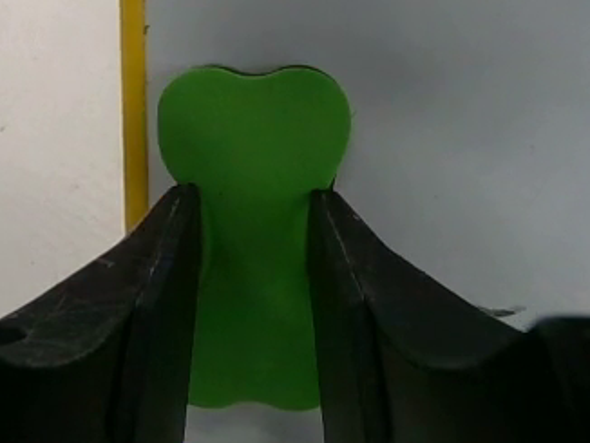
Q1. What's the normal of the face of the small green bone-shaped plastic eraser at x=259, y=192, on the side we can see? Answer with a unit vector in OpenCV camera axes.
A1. [0.15, 0.15, -0.98]

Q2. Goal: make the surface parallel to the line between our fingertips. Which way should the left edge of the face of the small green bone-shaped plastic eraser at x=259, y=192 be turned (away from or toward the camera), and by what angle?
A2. Turn it 5° away from the camera.

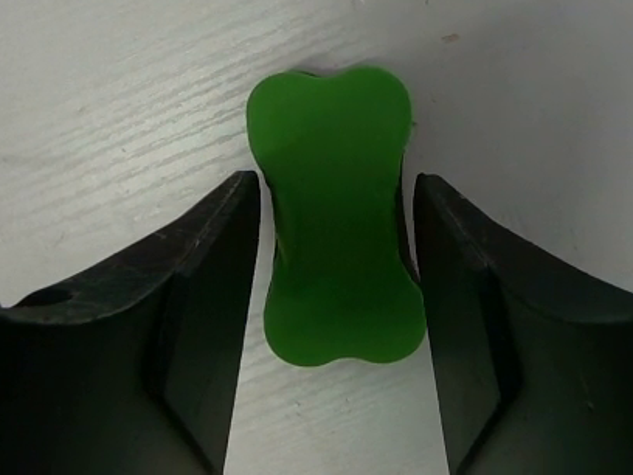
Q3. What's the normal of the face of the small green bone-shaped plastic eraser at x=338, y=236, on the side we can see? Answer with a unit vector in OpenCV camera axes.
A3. [-0.06, 0.29, -0.96]

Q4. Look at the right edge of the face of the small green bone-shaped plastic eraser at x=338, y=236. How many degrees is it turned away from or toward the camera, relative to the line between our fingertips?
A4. 2° toward the camera.

